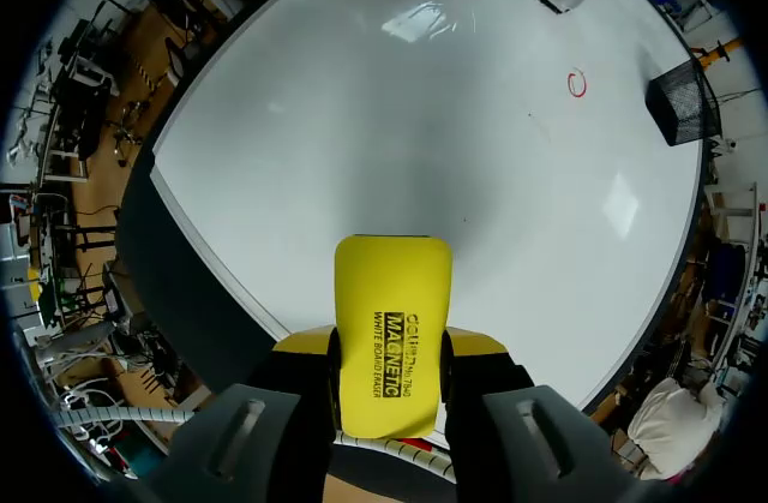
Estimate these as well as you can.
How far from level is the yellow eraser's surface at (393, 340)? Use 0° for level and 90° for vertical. 9 degrees
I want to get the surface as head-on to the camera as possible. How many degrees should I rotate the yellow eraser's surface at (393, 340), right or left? turn it left by 2 degrees
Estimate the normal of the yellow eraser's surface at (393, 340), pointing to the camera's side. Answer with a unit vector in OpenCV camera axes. (-0.01, 0.01, -1.00)
